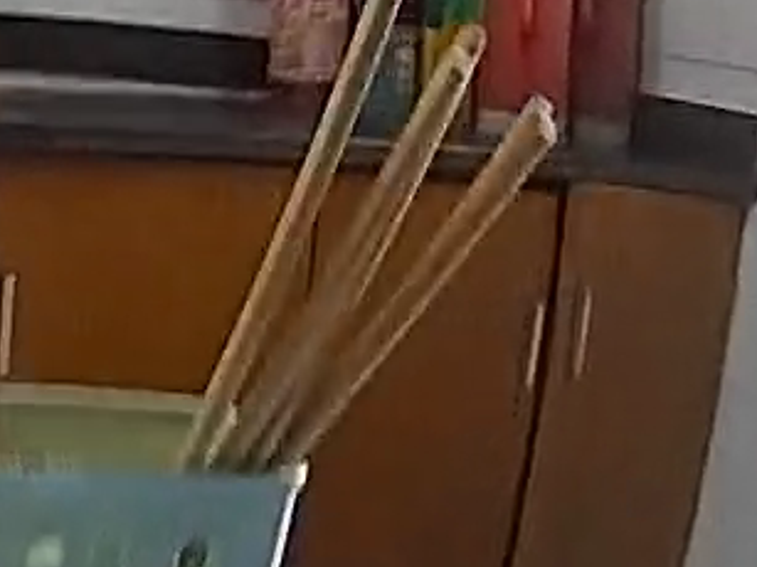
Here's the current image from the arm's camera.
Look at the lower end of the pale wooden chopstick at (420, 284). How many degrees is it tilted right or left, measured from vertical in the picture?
38 degrees left.
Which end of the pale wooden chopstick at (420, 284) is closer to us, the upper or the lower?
The upper end.
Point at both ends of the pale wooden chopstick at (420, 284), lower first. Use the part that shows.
(280, 455) and (552, 109)
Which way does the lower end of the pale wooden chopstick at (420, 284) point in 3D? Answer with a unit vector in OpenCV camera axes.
x=-0.63, y=0.75, z=0.22
